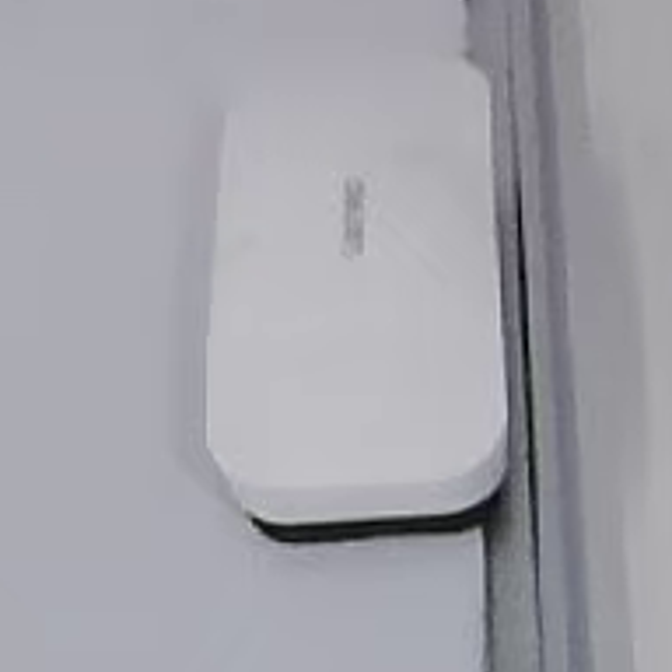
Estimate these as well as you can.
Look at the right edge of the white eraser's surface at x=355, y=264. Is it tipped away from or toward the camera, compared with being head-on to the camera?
Toward

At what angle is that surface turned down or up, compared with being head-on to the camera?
Up by 50°

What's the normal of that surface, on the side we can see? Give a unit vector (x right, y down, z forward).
(-0.15, -0.73, -0.67)

